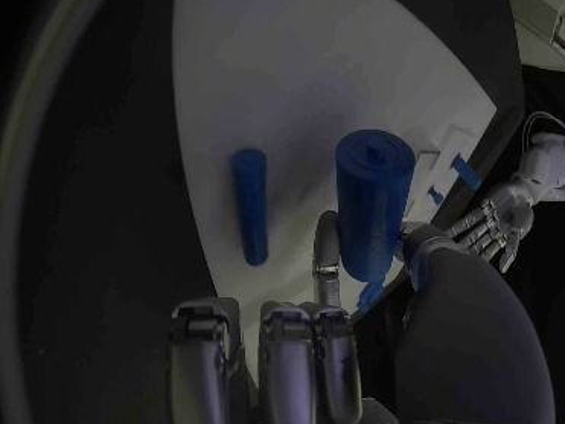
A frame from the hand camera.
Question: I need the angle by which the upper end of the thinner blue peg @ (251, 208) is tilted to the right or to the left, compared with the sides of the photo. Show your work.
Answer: Ends: upper (248, 148); lower (257, 266)
Result: Left by 4 degrees

